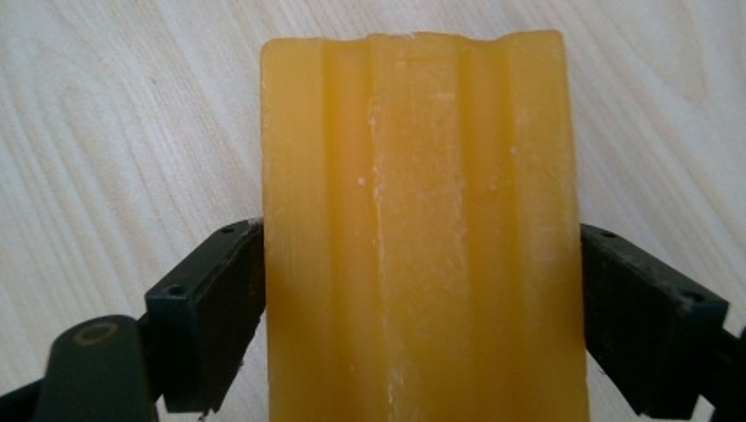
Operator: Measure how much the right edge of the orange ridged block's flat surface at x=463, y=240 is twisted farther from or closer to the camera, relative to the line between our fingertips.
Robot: farther by 4°
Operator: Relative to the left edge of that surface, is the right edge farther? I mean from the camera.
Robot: yes
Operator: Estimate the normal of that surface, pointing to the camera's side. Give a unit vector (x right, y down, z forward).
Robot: x=0.08, y=-0.03, z=-1.00
